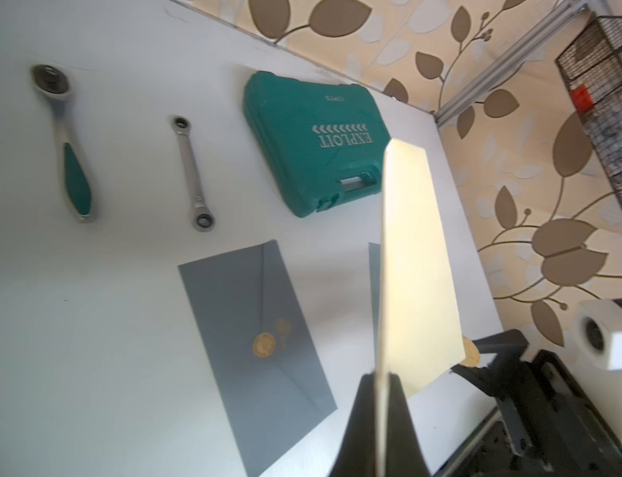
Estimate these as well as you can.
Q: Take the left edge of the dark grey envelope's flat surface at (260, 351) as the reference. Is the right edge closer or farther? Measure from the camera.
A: Farther
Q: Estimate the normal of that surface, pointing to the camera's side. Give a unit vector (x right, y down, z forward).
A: [0.42, -0.33, -0.84]
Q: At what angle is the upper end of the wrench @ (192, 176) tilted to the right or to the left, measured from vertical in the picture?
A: Left by 13 deg
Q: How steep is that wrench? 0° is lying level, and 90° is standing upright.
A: 1 deg
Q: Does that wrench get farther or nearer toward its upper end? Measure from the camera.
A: Farther
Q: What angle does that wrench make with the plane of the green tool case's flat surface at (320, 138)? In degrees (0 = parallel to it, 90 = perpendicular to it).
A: 2 deg
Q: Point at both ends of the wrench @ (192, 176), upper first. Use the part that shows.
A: (178, 116) and (205, 231)
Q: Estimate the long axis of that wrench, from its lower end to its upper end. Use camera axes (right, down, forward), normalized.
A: [-0.29, -0.93, 0.25]
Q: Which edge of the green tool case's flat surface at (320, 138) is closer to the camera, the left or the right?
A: Left
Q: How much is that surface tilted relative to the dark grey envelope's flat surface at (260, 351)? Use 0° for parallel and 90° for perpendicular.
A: 1 deg
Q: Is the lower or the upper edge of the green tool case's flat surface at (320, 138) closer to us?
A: Lower
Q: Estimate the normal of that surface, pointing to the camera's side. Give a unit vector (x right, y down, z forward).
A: [0.43, -0.31, -0.85]
